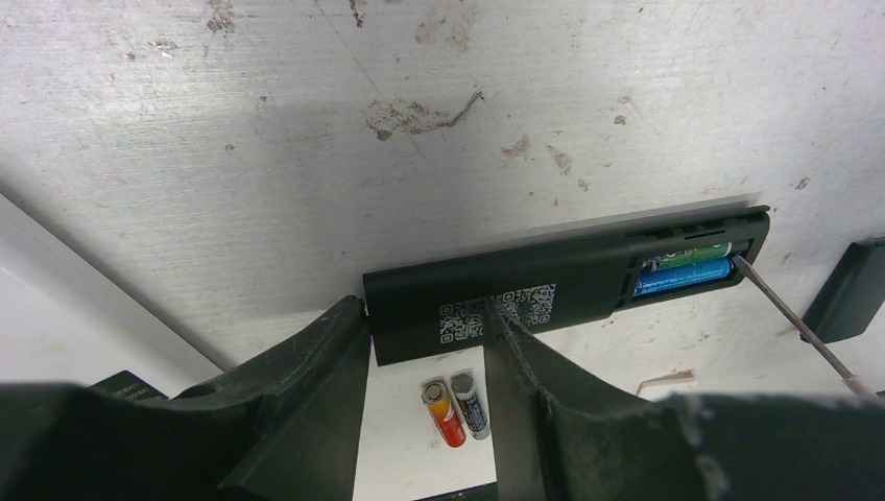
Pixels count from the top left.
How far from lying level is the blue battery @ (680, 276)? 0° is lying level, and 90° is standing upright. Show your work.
Ends: left (631, 287); right (733, 265)
Axis, right to left (right, down, forward): (-0.97, 0.17, -0.17)
Up: (0.24, 0.60, -0.76)
Result: 0°
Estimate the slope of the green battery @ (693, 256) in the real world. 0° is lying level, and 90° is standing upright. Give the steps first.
Ends: right (748, 245); left (642, 266)
Axis, left to right (right, down, forward): (0.97, -0.17, 0.19)
Up: (0.24, 0.60, -0.76)
Result: 1°
